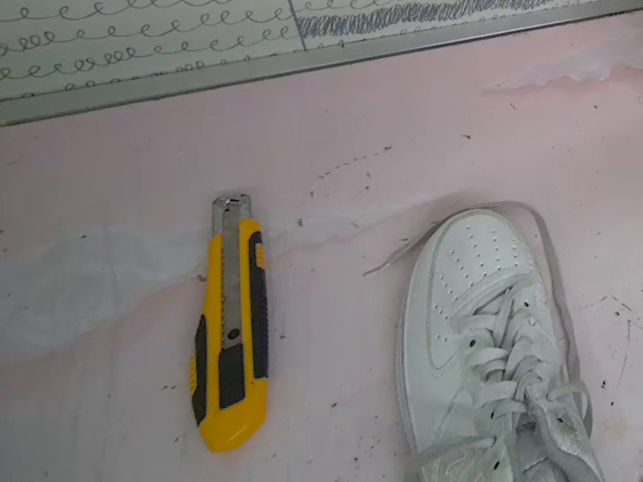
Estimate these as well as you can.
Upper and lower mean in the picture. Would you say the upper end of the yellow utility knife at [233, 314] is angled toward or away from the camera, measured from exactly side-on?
away from the camera

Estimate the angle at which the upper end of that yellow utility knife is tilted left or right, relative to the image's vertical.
3° right

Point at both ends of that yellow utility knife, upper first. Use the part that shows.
[240, 193] and [226, 451]

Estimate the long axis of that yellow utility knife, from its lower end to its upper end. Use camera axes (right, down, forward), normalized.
x=-0.13, y=-0.87, z=0.47

